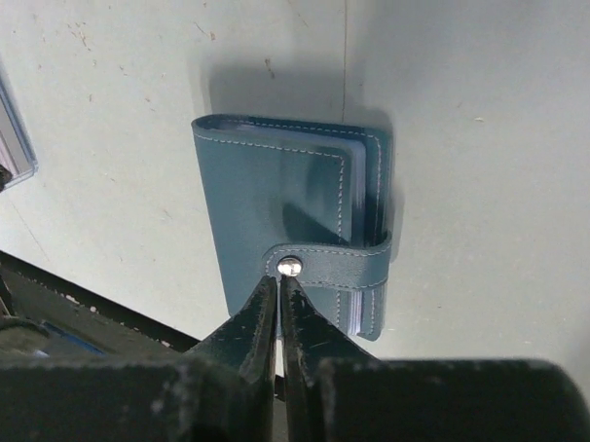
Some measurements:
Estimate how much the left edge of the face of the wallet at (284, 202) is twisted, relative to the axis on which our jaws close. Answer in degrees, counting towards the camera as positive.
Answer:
-28
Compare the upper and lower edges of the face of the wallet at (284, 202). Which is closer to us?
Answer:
the upper edge
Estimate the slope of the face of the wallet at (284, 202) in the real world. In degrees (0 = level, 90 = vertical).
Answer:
0°
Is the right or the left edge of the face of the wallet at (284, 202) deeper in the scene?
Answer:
the left edge
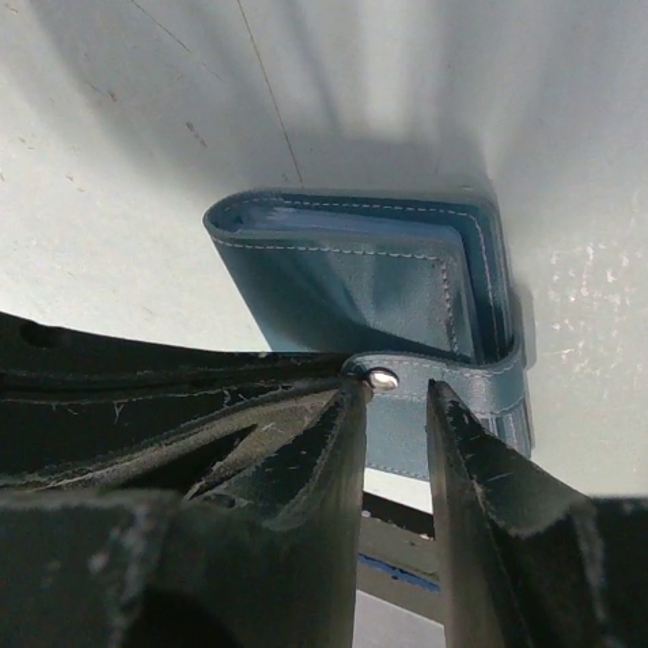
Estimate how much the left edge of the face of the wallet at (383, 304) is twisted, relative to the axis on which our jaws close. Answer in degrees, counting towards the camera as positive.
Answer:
-21
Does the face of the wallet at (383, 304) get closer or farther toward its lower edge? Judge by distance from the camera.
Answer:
farther
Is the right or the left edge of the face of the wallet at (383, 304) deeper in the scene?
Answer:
the left edge
